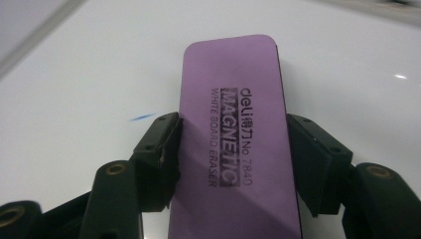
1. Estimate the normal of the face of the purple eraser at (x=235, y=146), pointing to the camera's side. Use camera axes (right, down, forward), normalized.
x=-0.16, y=-0.36, z=-0.92
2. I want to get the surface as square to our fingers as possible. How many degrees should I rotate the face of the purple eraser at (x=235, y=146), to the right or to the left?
turn it 12 degrees to the right
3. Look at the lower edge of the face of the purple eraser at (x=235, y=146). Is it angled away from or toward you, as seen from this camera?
toward me
